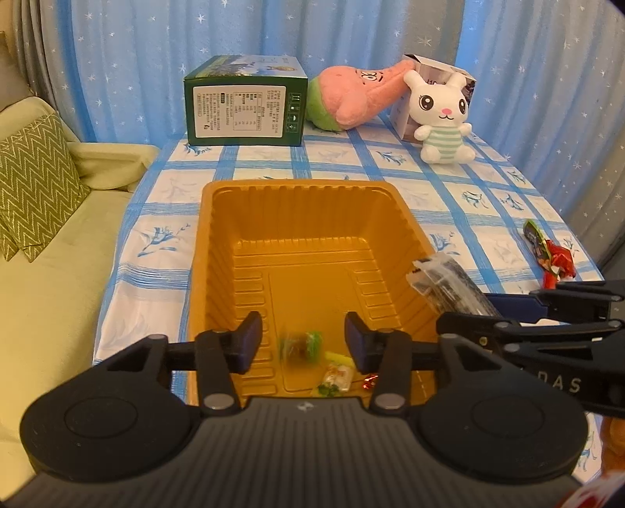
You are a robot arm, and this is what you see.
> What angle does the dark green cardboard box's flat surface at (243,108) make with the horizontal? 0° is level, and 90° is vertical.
86°
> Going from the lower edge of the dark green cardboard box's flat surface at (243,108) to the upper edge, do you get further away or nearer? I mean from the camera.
Nearer
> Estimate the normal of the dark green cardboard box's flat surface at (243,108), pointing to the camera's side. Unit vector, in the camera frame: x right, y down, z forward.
x=0.12, y=0.71, z=-0.70
